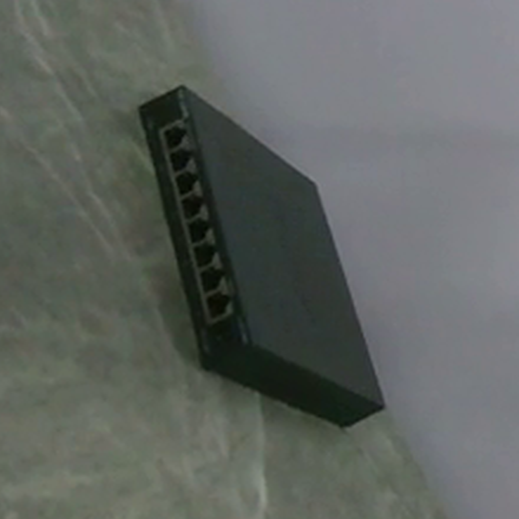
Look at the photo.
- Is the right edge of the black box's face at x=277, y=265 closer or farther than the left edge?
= farther
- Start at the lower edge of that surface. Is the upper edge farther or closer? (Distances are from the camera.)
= farther
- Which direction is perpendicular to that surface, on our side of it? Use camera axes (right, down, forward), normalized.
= x=0.77, y=-0.48, z=-0.42
